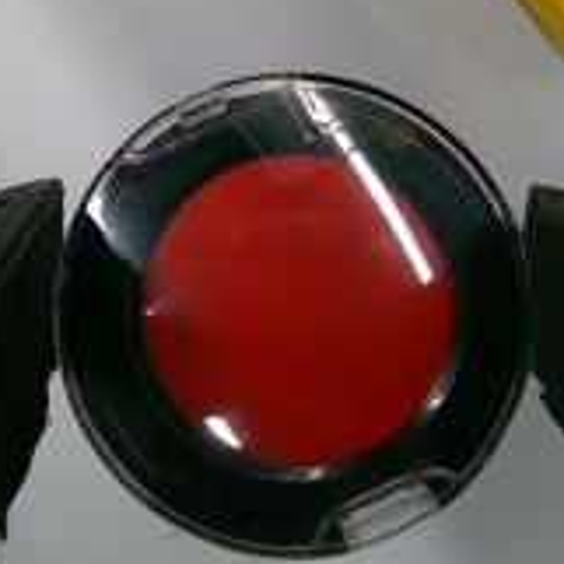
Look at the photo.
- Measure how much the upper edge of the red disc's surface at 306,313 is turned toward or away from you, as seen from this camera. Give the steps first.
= Normal (right, down, forward): x=0.07, y=0.07, z=-1.00
Result: 6 degrees toward me
